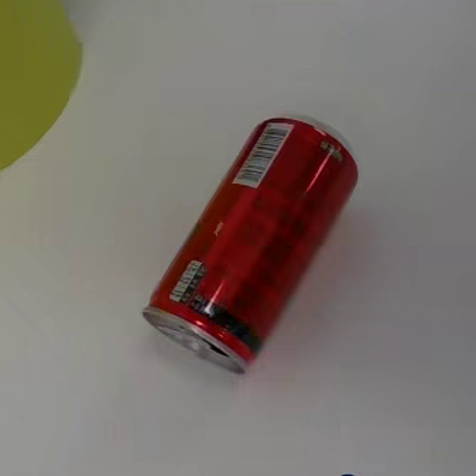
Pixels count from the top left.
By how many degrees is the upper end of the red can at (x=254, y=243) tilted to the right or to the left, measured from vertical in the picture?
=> Right by 31°.
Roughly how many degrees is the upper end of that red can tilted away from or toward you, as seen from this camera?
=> Away by 23°.
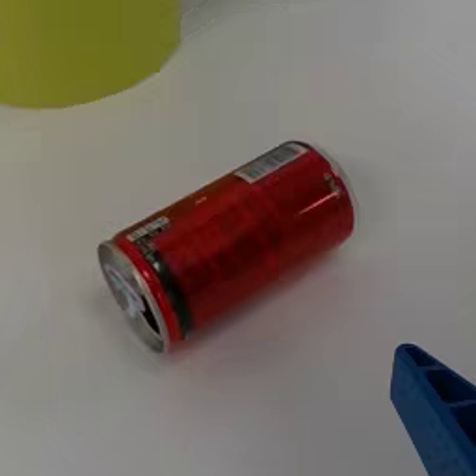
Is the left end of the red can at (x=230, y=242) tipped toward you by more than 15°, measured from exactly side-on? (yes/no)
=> Yes.
